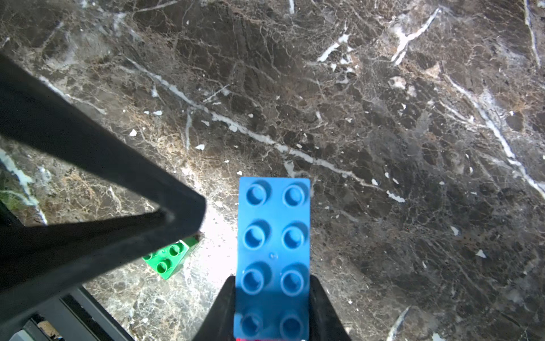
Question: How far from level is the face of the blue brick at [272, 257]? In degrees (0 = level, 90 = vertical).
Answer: 2 degrees.

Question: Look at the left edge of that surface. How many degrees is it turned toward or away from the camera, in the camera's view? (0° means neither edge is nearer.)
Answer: 3 degrees away.

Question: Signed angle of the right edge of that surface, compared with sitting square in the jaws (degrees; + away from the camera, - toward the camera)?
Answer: -3

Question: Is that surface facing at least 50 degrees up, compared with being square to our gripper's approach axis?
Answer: No.

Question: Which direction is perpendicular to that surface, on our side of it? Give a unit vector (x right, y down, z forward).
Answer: x=-0.05, y=-0.13, z=-0.99

